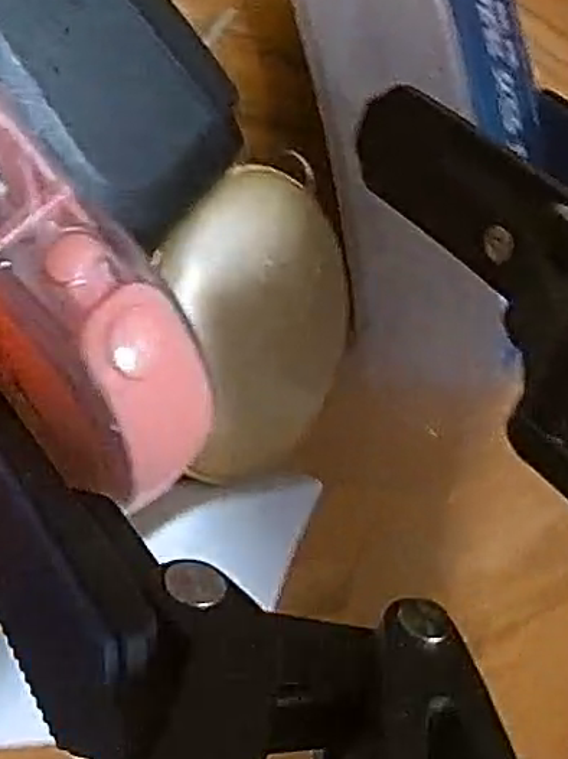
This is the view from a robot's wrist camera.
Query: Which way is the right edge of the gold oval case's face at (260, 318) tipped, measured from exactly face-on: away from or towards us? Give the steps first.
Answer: Normal (right, down, forward): x=0.70, y=0.17, z=-0.69
Result: away from us
